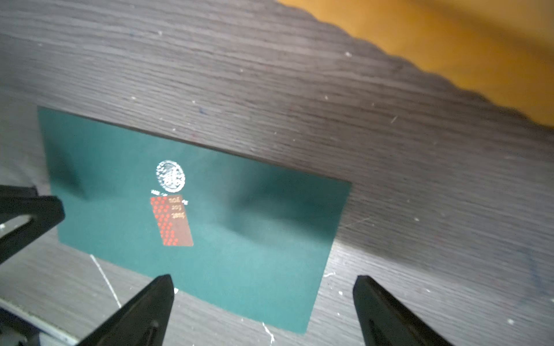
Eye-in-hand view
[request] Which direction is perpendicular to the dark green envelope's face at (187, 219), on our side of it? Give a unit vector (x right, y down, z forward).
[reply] (-0.18, 0.27, -0.95)
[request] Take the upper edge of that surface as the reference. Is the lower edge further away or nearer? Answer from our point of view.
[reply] further away
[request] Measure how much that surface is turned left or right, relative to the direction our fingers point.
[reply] left by 13°
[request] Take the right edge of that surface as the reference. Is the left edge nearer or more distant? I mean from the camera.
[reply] more distant
